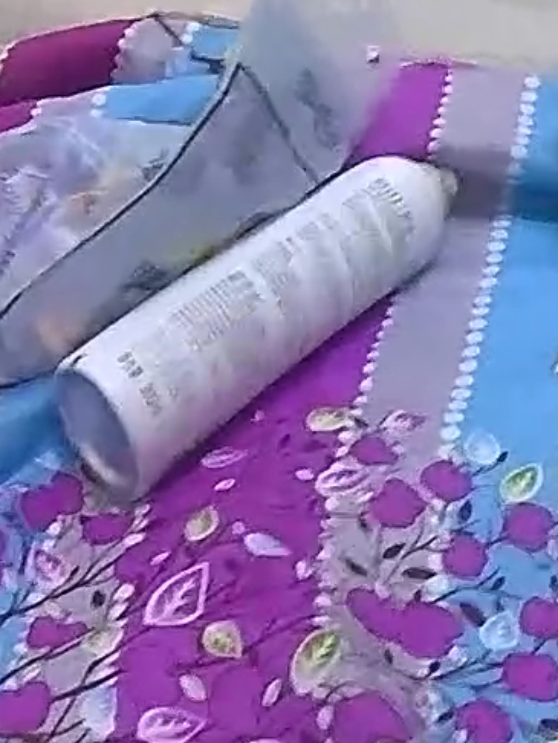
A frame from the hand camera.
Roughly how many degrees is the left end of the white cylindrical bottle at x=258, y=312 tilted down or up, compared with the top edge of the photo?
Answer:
39° down
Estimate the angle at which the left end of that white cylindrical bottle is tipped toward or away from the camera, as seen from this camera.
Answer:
35° toward the camera
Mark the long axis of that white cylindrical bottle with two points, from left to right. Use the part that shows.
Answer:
x=84, y=464 and x=446, y=173
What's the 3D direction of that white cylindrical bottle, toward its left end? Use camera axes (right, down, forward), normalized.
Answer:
(-0.66, 0.52, -0.54)
